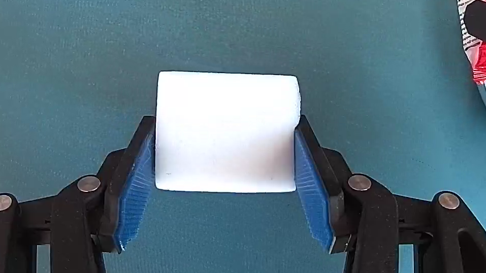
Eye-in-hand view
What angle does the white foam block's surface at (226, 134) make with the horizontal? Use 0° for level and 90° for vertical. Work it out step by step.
Normal (right, down, forward): x=0.18, y=0.08, z=-0.98
Up: x=0.16, y=0.03, z=-0.99
Result: 3°
